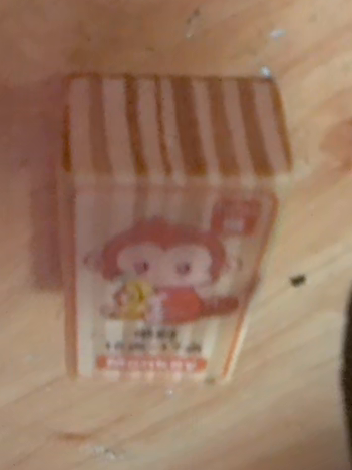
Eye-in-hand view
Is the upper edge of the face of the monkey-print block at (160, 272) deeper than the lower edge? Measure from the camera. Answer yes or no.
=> No.
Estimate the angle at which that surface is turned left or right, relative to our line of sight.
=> 0 degrees.
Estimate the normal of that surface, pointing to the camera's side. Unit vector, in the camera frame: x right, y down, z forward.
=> [0.01, 0.85, -0.53]
